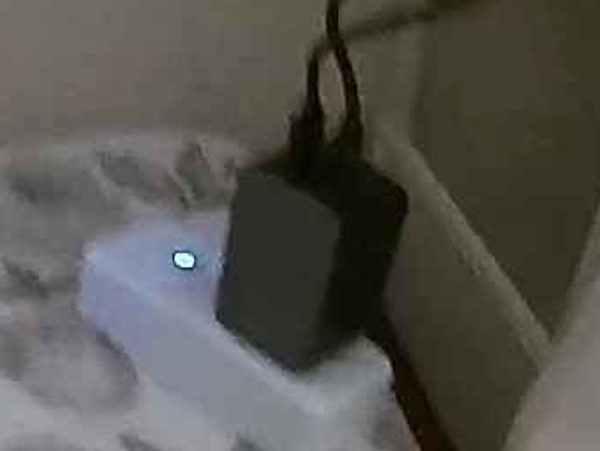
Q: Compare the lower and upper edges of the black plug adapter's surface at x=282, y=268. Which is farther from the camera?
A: lower
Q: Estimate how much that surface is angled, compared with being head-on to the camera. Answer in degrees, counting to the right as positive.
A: -40
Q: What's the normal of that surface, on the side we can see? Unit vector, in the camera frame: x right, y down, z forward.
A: (-0.60, 0.28, -0.75)
